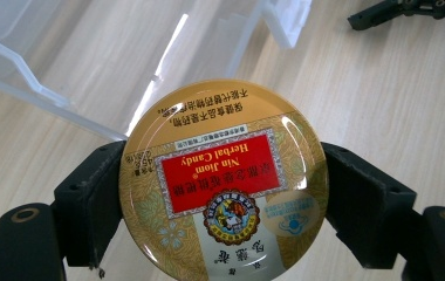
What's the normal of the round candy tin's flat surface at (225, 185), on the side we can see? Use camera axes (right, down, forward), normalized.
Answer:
x=0.10, y=-0.05, z=-0.99
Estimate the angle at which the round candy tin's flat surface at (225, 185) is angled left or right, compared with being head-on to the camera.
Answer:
6° right
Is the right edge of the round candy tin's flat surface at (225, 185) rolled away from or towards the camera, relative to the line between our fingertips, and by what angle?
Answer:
0°
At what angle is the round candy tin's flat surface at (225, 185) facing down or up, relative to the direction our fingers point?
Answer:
20° up
